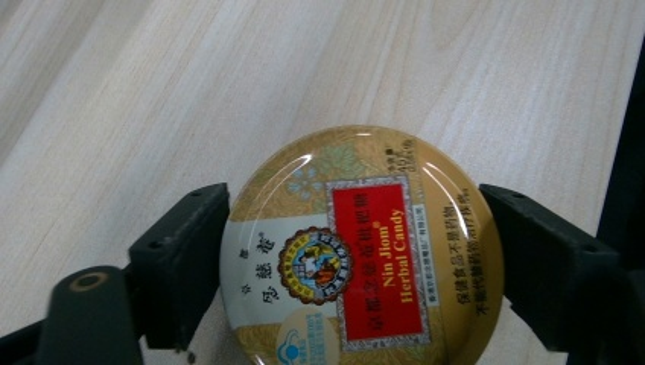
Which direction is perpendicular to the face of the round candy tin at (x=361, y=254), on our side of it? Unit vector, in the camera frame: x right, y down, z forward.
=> x=0.01, y=-0.19, z=-0.98
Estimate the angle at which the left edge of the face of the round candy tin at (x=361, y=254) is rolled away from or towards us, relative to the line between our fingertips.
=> towards by 1°
